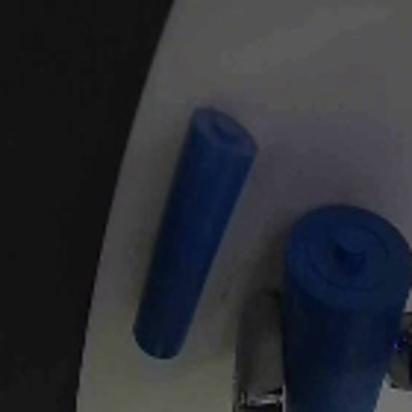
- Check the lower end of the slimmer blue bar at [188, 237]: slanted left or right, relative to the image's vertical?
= left
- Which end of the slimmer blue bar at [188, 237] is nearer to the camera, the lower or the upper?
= the upper end
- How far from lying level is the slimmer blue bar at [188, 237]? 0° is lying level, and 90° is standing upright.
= 2°
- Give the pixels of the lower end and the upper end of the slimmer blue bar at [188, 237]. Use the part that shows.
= [157, 359] and [226, 115]
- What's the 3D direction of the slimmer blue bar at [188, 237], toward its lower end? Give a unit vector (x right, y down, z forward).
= [-0.31, 0.83, 0.45]
